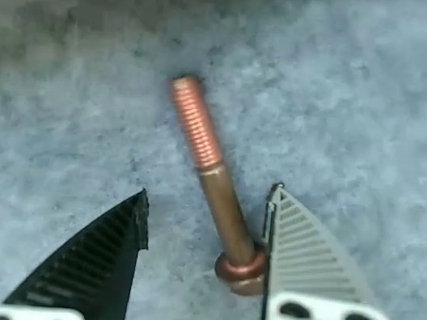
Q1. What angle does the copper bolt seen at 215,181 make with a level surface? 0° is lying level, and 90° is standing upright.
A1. 1°

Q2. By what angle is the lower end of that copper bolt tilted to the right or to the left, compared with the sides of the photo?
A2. 17° to the right

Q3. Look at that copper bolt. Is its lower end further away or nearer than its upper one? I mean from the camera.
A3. Further away

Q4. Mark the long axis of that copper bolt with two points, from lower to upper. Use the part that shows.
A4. 250,296 and 183,76

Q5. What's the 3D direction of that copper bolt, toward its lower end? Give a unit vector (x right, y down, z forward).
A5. (0.27, 0.89, 0.37)

